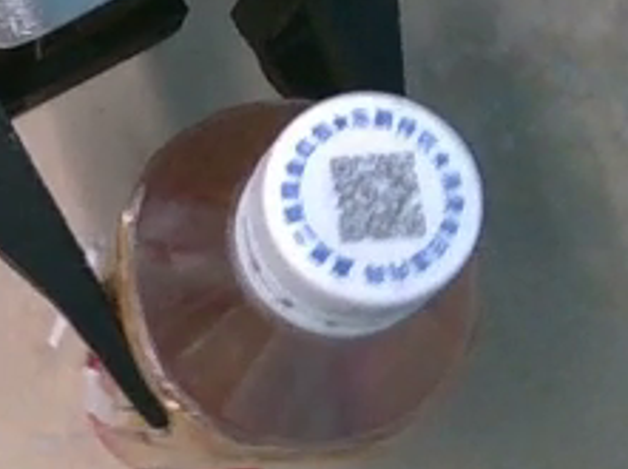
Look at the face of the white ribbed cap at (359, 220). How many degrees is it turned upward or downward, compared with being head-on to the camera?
Upward by 11 degrees
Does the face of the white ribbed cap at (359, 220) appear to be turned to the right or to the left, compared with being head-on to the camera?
To the right
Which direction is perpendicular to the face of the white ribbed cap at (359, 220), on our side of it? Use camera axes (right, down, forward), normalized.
x=0.23, y=-0.17, z=-0.96
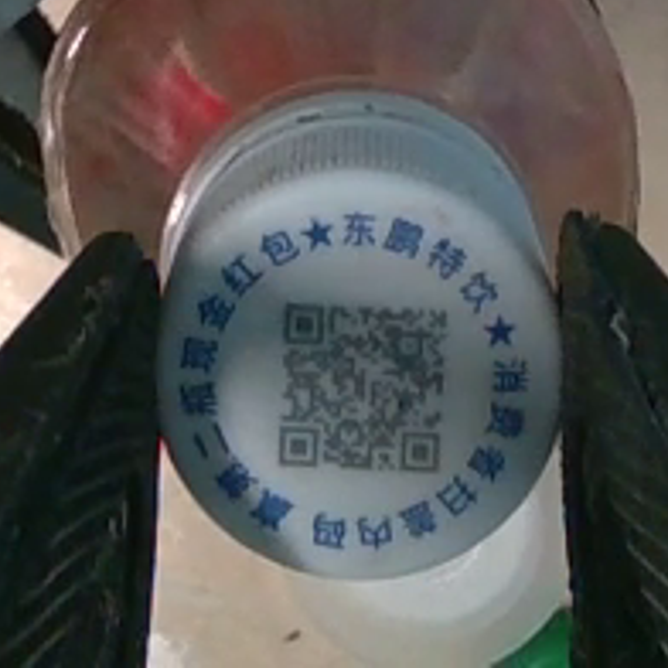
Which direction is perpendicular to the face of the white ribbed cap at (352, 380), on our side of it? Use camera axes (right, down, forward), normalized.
x=0.00, y=0.42, z=-0.91
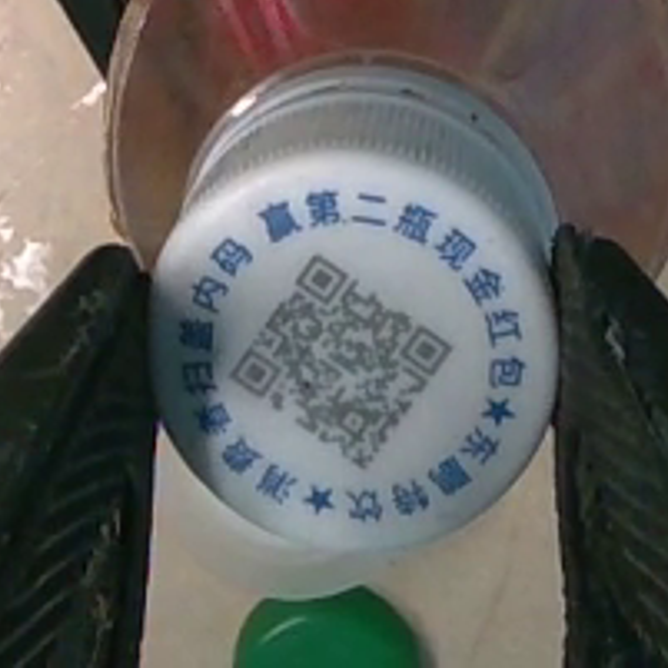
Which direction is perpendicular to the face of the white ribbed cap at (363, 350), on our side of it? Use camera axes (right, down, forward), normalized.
x=-0.09, y=0.50, z=-0.86
